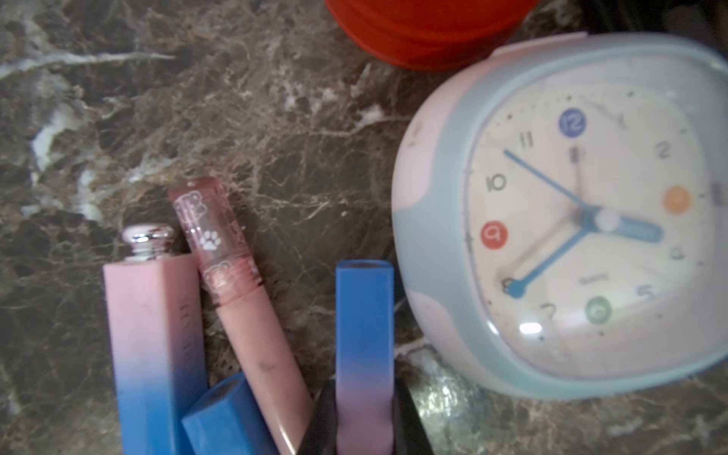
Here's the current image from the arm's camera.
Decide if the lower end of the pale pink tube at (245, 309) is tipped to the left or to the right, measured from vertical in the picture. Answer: right
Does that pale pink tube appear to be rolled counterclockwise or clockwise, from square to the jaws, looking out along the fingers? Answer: CCW
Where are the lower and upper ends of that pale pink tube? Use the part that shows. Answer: (301, 448) and (192, 179)
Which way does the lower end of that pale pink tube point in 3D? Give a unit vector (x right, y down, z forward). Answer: (0.40, 0.92, 0.00)
